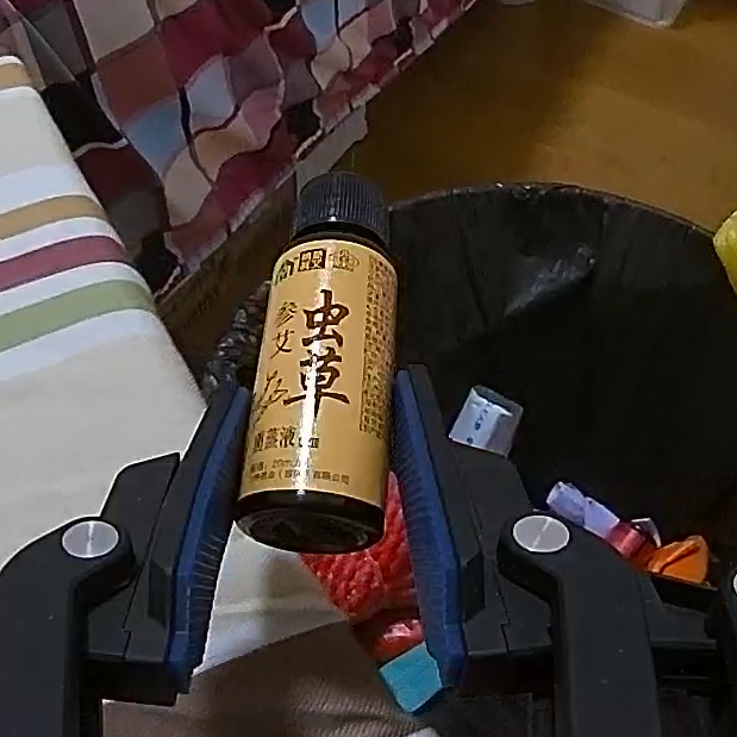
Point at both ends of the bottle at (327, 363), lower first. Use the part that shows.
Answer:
(307, 553) and (346, 172)
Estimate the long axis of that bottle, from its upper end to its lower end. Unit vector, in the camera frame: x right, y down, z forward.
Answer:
[-0.05, 0.84, -0.54]
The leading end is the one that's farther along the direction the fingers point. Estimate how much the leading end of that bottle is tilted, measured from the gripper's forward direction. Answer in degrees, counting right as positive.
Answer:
7
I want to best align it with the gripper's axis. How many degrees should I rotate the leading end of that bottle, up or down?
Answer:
turn it 31 degrees down
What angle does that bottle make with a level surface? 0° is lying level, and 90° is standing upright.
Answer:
2 degrees
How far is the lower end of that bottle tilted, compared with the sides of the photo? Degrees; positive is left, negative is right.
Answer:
6
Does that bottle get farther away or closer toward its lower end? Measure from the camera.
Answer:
closer
